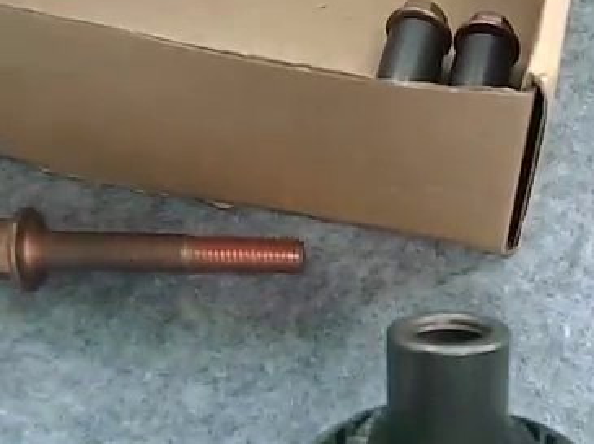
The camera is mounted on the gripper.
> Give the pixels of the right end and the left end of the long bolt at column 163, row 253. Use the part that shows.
column 305, row 257 and column 0, row 249
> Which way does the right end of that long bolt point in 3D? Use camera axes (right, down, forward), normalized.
[1.00, 0.02, -0.08]
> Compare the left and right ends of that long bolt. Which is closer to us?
Right
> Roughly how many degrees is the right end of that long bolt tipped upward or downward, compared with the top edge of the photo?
Down by 2°
